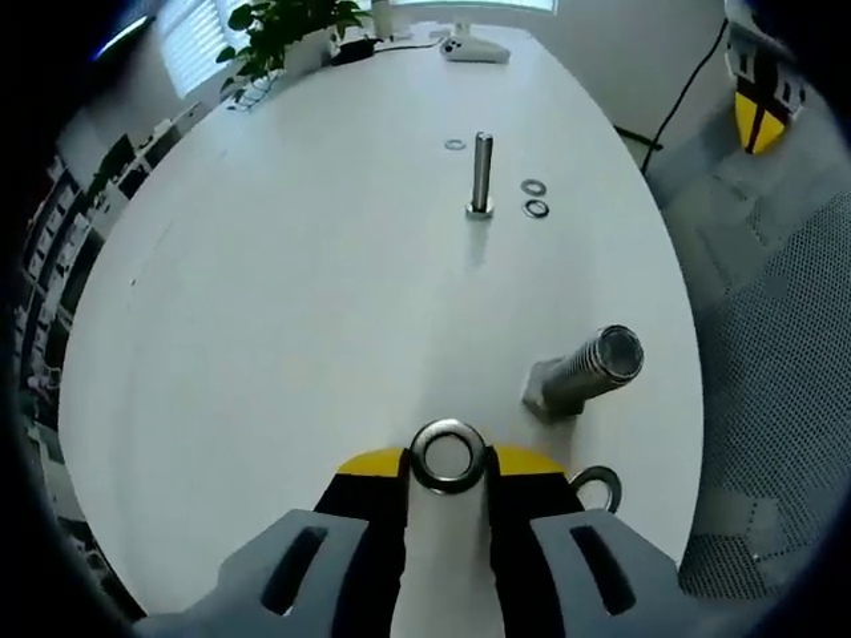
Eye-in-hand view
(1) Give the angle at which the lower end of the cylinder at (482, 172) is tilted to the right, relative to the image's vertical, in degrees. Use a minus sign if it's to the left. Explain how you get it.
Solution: Ends: lower (479, 212); upper (484, 132)
Result: -4
